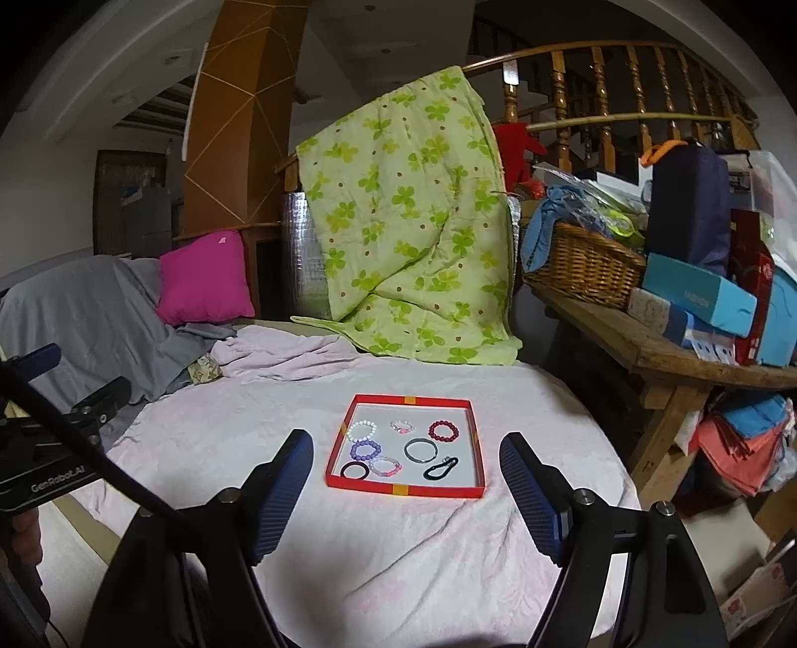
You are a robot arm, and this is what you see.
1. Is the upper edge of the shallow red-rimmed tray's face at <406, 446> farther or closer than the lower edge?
farther
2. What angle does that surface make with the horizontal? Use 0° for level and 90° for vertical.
2°
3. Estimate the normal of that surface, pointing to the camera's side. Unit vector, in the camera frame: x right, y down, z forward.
x=0.03, y=-0.94, z=-0.33
